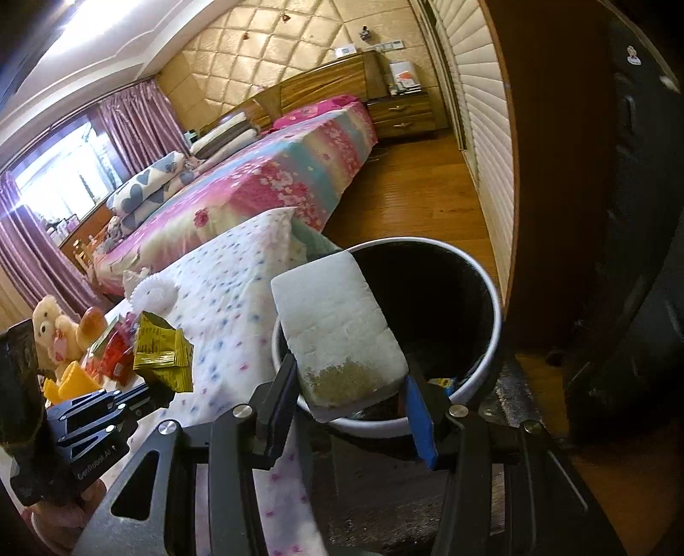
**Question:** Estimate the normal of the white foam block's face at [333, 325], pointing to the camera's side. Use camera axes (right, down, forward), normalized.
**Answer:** [-0.17, -0.63, -0.76]

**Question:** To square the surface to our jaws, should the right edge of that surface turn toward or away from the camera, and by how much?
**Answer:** Turn it 9° away from the camera.

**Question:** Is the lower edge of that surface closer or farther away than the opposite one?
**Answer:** Closer.

